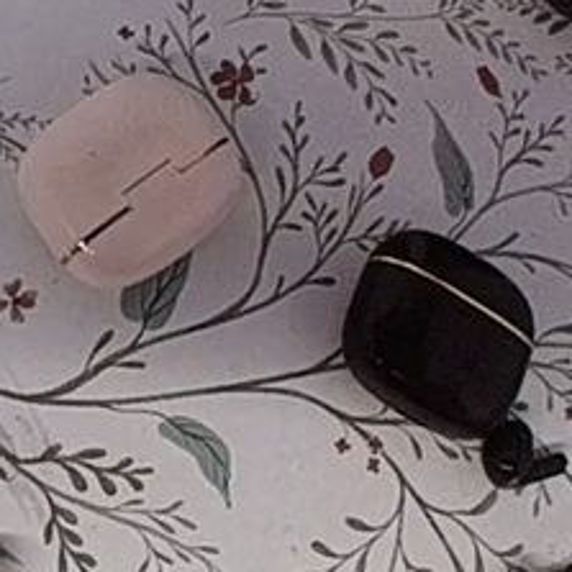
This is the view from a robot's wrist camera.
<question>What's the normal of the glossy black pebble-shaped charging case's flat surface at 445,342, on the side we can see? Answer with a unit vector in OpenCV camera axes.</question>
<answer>(0.22, 0.03, -0.97)</answer>
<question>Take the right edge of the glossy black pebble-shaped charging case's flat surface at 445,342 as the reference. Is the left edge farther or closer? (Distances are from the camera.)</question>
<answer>Closer.</answer>
